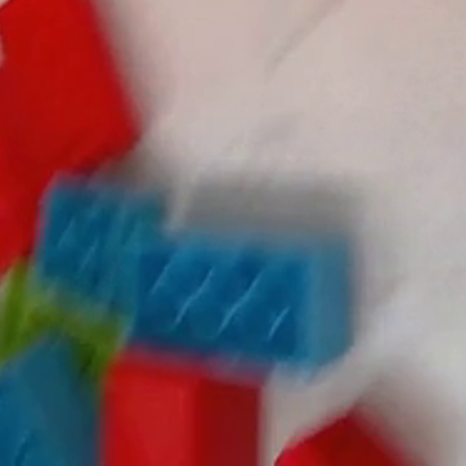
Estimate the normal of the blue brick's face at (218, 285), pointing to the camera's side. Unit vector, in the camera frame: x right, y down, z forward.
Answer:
x=-0.62, y=0.11, z=-0.78
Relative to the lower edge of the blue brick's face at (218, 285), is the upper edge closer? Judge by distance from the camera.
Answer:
Yes.
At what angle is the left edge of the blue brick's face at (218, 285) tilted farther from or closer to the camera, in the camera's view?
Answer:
Farther by 39 degrees.
